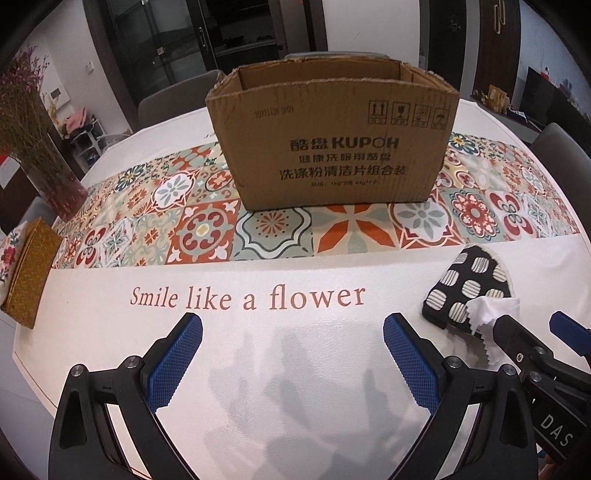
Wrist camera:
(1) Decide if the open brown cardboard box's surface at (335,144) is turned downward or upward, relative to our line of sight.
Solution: Down.
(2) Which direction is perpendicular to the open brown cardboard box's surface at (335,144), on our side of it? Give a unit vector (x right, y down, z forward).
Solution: x=0.00, y=0.82, z=-0.57
